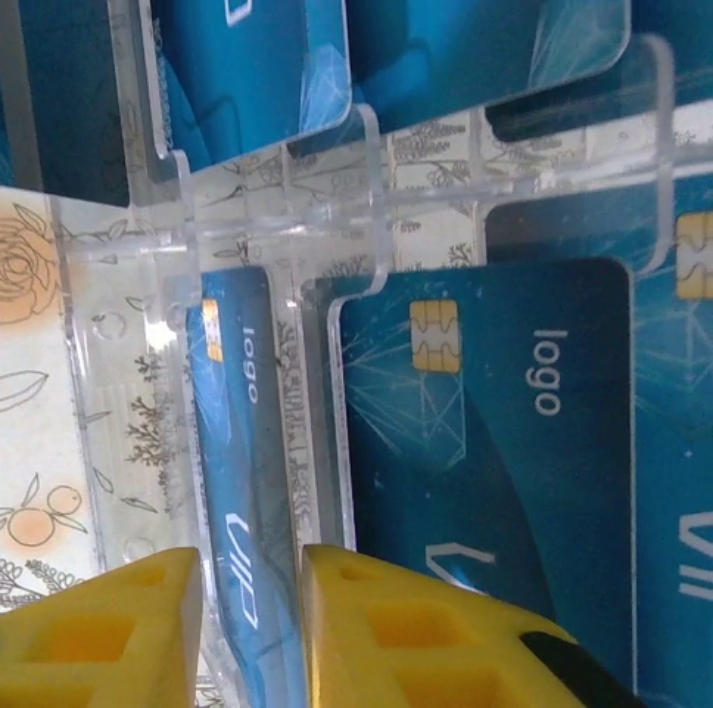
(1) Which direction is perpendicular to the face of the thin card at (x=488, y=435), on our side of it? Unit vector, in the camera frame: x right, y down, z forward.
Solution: x=-0.56, y=0.15, z=-0.82
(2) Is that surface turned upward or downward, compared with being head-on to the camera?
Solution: Down
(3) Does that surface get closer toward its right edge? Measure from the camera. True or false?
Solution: True
